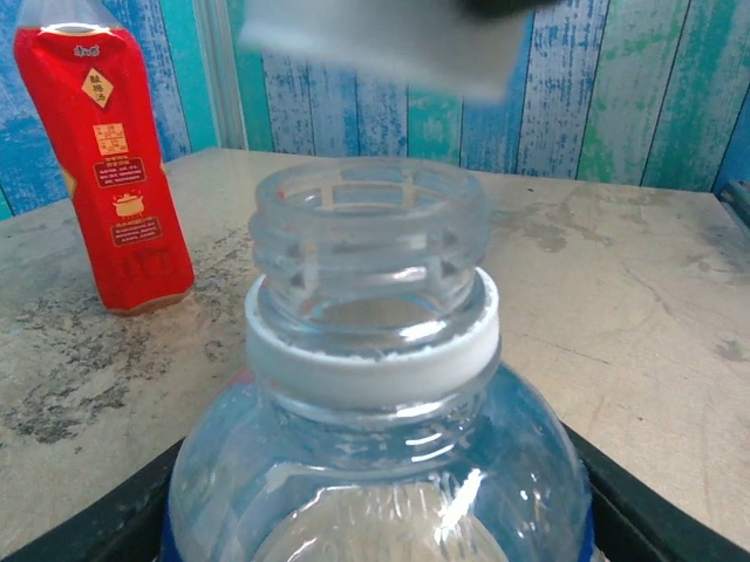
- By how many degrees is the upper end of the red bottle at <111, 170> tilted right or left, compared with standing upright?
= 1° left.
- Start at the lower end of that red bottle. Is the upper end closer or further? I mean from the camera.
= Closer.
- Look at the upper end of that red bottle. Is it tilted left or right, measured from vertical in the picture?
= Left.
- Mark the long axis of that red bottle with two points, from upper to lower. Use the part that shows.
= <56, 0> and <155, 308>
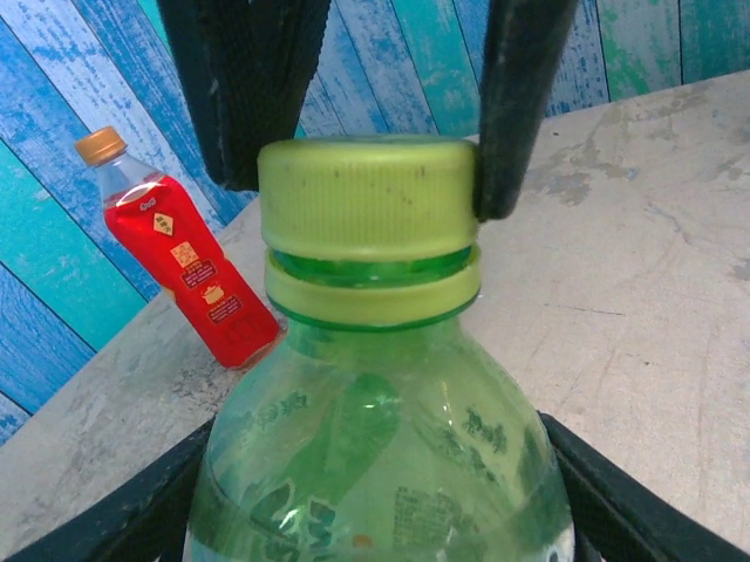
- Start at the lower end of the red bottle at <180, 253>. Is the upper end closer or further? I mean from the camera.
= Closer.
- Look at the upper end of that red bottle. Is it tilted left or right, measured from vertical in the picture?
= Left.
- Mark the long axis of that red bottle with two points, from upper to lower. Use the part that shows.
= <92, 133> and <257, 358>
